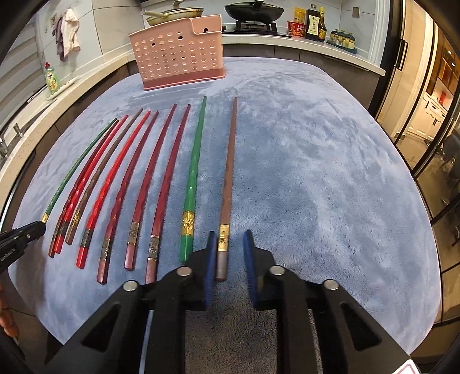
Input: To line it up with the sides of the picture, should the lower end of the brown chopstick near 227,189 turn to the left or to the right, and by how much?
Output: turn it 5° to the right
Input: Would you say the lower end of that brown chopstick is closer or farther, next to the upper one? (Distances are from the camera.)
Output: closer
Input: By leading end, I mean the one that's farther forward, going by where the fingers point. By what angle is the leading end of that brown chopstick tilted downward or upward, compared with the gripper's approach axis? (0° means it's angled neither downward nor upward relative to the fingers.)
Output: 40° upward
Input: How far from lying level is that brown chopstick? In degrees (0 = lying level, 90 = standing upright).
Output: 1°
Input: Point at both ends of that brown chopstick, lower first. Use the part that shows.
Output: 220,281 and 235,97
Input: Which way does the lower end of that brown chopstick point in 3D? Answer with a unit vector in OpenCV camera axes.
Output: x=-0.06, y=0.80, z=-0.60
